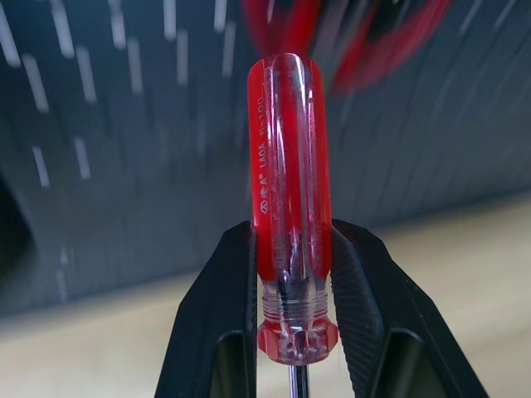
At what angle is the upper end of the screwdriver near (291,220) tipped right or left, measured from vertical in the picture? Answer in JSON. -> {"direction": "left", "degrees": 2}
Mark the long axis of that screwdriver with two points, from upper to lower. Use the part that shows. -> (284,53) and (298,396)
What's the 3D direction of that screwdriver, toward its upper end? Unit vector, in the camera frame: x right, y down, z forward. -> x=-0.04, y=-1.00, z=-0.02
